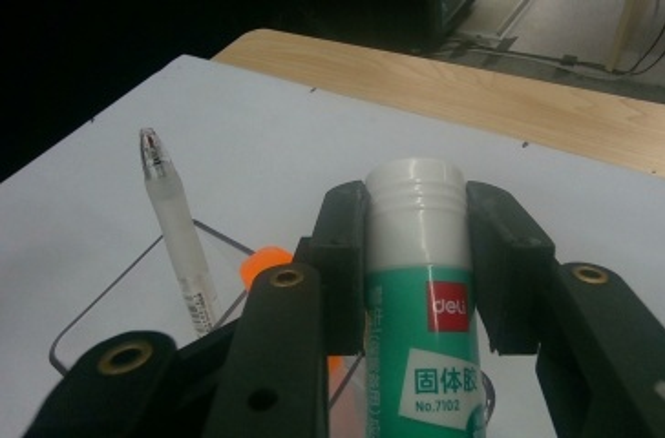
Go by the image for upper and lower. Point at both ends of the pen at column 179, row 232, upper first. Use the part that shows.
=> column 145, row 128 and column 211, row 331
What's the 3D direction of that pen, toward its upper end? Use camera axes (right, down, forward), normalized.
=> x=-0.17, y=-0.93, z=-0.33
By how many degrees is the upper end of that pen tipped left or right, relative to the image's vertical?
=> 18° left.
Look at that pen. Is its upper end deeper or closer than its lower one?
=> Closer.
